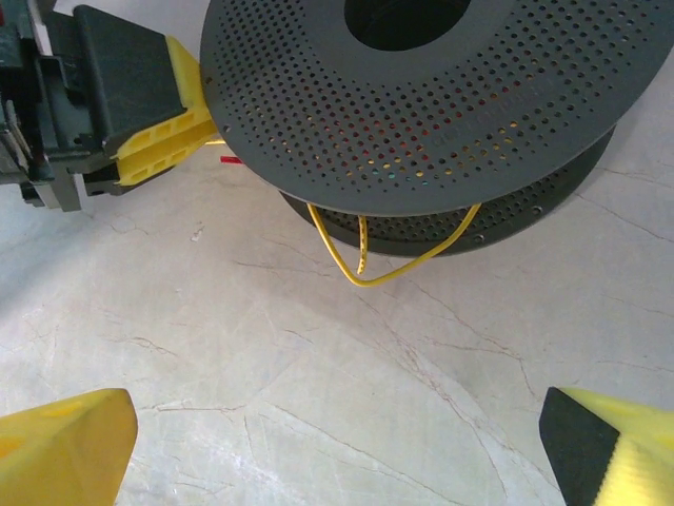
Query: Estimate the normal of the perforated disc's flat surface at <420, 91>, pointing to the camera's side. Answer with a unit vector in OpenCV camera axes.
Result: [-0.26, -0.24, -0.94]
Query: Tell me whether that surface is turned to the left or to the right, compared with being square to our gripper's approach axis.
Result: Left.
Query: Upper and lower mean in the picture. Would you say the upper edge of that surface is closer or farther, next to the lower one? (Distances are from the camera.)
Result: Farther.
